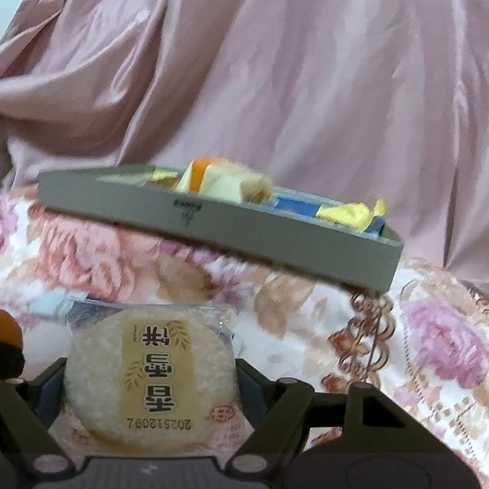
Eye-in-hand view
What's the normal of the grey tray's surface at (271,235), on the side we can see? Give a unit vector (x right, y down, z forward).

(-0.29, 0.35, -0.89)

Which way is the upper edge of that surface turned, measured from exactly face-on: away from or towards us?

Towards

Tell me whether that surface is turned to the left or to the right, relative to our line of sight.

Left

